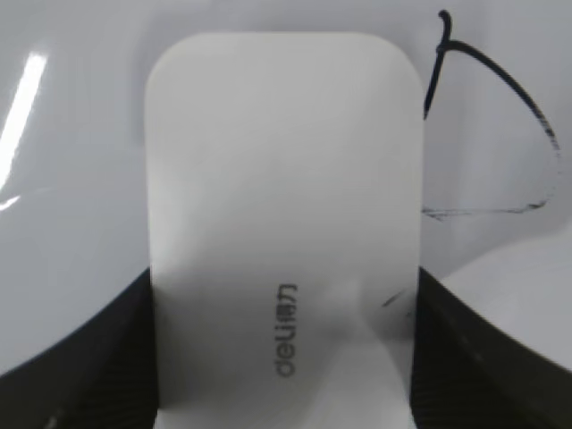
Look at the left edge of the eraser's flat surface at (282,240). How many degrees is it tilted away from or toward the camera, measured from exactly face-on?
0 deg
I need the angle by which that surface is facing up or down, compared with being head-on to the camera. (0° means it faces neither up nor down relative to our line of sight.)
13 deg down
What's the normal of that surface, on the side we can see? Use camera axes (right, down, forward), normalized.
[0.01, 0.16, -0.99]
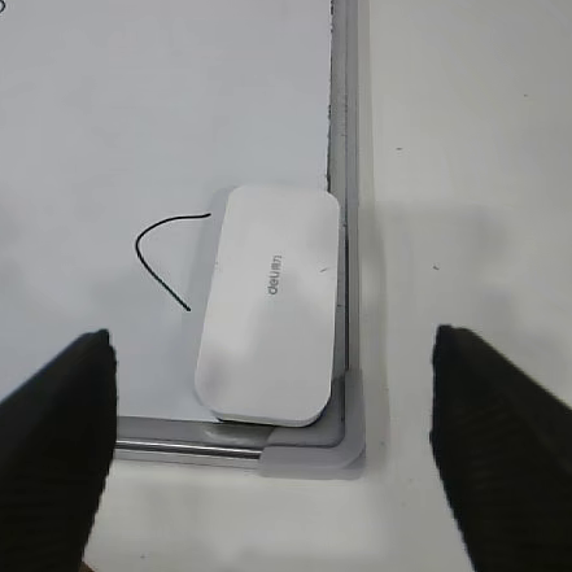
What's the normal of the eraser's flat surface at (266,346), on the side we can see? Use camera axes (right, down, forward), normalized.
[0.01, -0.41, -0.91]
